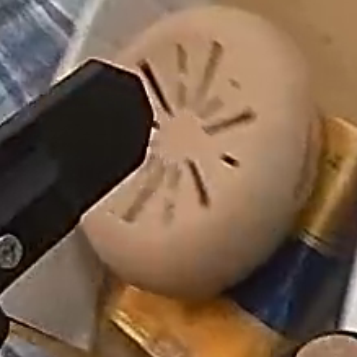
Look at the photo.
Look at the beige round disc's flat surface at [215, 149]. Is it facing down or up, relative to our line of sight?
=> up
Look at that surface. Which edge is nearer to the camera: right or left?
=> right
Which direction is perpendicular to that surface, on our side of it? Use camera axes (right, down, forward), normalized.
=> (-0.58, -0.36, -0.73)
